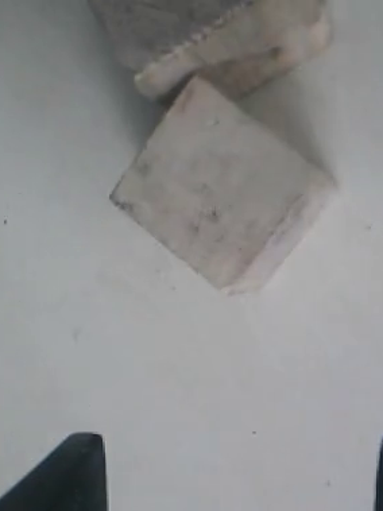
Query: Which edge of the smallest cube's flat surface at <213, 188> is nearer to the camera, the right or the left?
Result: Right
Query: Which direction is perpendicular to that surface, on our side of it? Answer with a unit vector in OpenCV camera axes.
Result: x=-0.28, y=-0.04, z=-0.96
